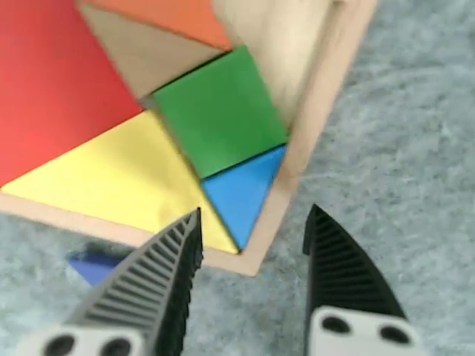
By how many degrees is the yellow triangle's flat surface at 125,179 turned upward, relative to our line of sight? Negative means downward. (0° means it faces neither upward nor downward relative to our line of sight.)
-27
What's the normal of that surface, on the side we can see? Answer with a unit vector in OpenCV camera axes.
x=-0.02, y=0.42, z=-0.91
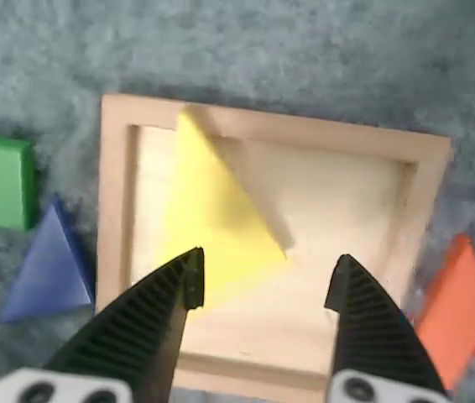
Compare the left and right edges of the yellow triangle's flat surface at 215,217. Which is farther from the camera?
the left edge
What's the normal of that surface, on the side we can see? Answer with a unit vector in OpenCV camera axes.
x=-0.08, y=0.33, z=-0.94
